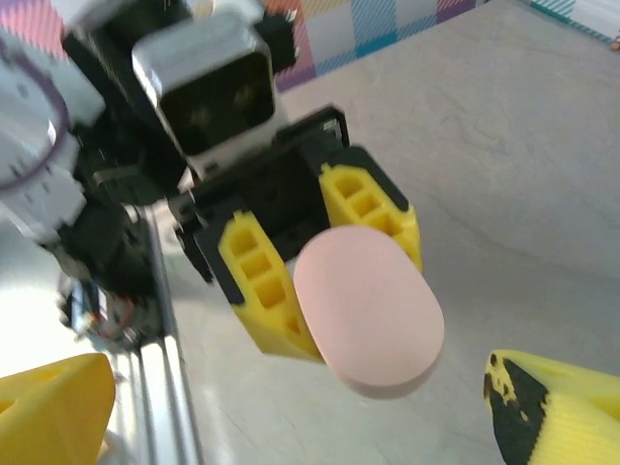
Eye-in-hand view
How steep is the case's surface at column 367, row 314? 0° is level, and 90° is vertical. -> 6°
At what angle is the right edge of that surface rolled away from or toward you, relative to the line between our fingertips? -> toward by 8°
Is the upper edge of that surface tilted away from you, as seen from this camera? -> yes
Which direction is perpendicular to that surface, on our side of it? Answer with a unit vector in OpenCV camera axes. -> x=-0.12, y=-0.51, z=-0.85
